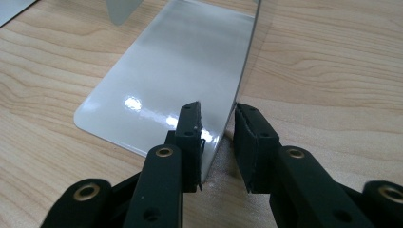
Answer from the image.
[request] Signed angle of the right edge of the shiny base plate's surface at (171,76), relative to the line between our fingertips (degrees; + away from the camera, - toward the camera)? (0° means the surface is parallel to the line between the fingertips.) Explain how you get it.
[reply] Normal (right, down, forward): x=0.00, y=-0.51, z=-0.86
Line between the fingertips: x=1.00, y=0.01, z=0.01
Result: -1
